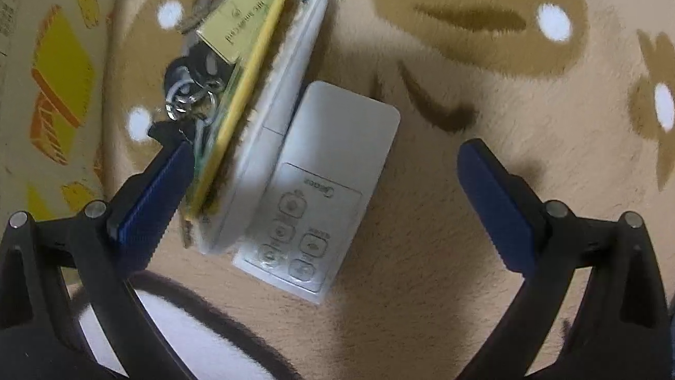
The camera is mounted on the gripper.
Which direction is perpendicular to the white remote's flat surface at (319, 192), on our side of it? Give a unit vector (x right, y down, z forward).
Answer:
(-0.06, 0.06, -1.00)
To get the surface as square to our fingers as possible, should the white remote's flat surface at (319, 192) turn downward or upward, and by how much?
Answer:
Turn it 36° down.
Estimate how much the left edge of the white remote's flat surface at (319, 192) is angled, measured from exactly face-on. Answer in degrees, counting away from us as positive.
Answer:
7
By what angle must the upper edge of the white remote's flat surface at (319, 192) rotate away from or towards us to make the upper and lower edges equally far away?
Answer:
Turn it 4° away from us.
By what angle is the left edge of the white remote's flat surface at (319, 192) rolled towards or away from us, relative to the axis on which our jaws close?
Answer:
6° away.
